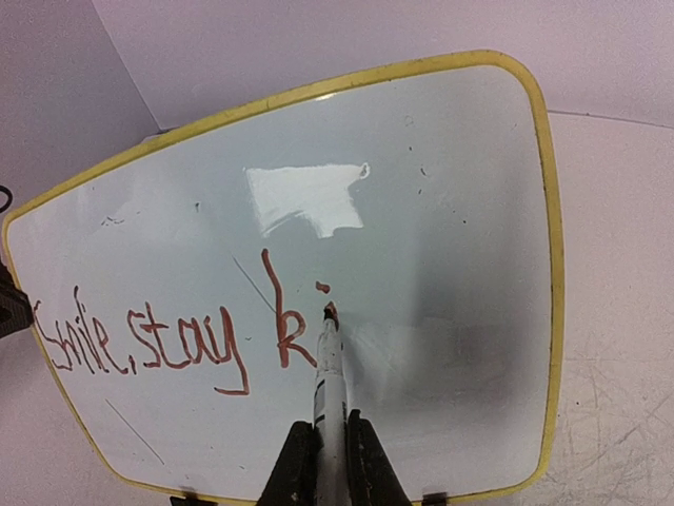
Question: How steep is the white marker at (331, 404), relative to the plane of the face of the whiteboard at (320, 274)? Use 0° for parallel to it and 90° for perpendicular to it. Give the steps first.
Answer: Ends: lower (334, 505); upper (328, 303)
Axis, upper to lower (right, down, forward): (0.03, 0.25, -0.97)
Other normal: (-0.16, 0.27, -0.95)
Result: 79 degrees

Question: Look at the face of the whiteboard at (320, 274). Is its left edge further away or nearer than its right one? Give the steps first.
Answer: Normal (right, down, forward): (-0.16, 0.27, -0.95)
Result: further away

